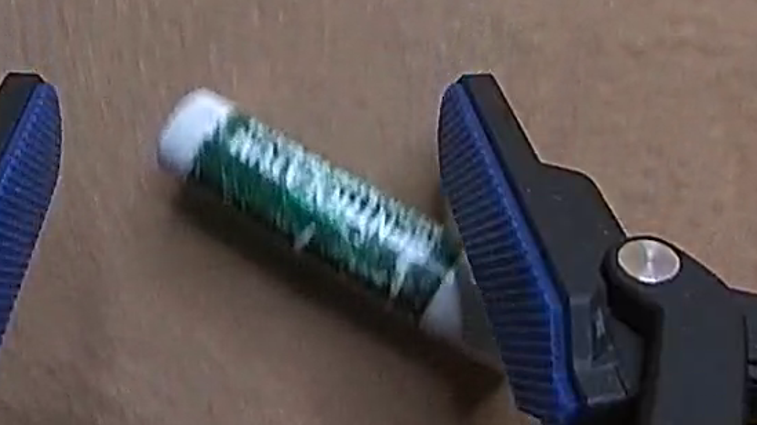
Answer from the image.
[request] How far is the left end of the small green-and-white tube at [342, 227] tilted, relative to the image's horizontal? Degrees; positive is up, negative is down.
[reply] 34
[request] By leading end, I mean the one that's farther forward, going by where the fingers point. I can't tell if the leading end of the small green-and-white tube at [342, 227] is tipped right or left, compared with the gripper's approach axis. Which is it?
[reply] left
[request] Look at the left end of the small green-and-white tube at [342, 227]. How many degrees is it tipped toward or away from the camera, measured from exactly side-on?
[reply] 13 degrees away from the camera
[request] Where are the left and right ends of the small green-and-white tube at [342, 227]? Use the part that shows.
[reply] [173, 109] and [516, 336]
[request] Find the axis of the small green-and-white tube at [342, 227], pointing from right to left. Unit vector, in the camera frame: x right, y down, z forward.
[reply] (-0.82, -0.54, 0.18)
